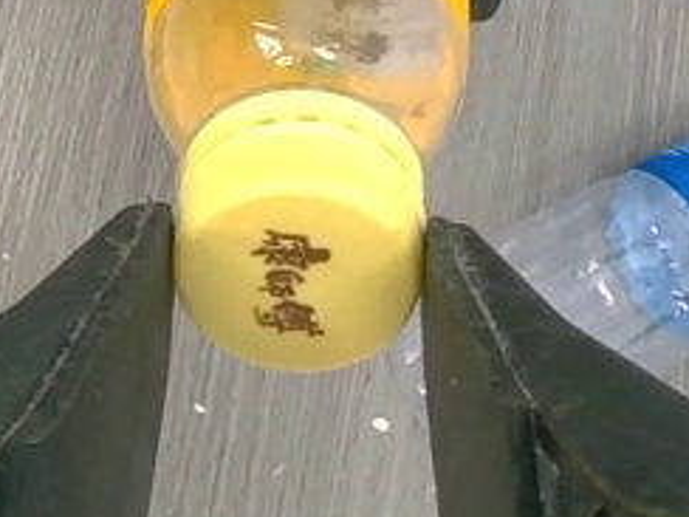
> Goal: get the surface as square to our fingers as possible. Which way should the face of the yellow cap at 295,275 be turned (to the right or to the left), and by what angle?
0 deg
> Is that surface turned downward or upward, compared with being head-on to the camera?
Down
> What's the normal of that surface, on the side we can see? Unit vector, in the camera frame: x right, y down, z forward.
x=0.02, y=0.59, z=-0.81
